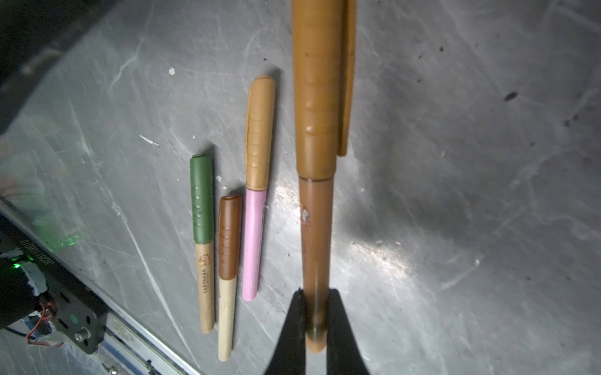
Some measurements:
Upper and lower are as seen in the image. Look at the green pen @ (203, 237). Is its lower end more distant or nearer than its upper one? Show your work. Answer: Ends: lower (207, 332); upper (200, 154)
Axis, upper to lower (right, down, forward): x=-0.10, y=0.94, z=0.33
Result: more distant
